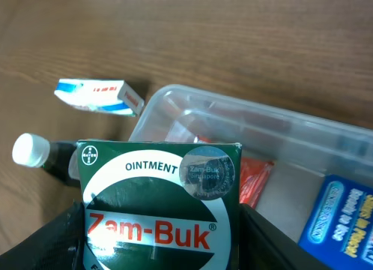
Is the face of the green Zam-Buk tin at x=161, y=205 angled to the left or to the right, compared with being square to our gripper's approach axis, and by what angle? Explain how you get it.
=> Normal (right, down, forward): (-0.09, -0.07, -0.99)
Fingers: (-0.09, -0.42, 0.90)
Result: 12 deg left.
